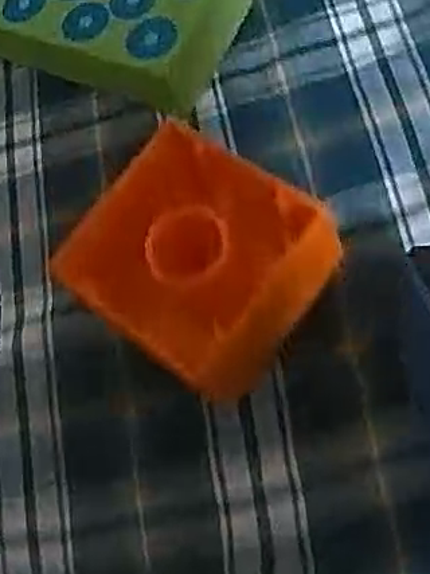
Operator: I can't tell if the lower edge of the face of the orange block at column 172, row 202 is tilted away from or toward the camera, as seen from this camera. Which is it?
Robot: toward the camera
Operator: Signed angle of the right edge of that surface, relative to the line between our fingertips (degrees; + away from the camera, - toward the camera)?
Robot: -15
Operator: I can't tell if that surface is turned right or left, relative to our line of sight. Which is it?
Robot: left
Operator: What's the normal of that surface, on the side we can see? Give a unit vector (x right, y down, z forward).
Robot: [-0.25, -0.30, -0.92]
